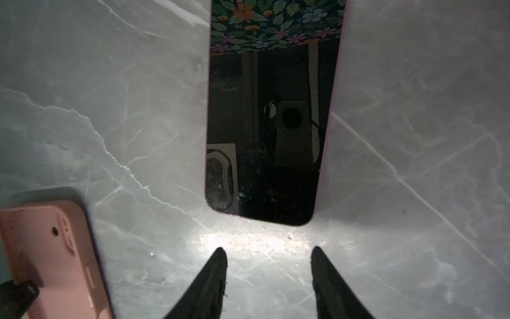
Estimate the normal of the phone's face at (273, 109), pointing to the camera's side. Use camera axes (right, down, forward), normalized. [-0.20, 0.16, -0.97]
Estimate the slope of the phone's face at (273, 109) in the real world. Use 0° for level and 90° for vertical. 3°
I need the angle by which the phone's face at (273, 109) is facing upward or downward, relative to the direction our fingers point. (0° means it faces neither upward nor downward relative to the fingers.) 19° up
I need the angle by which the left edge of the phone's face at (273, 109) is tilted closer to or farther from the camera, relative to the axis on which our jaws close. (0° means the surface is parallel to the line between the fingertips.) 9° farther
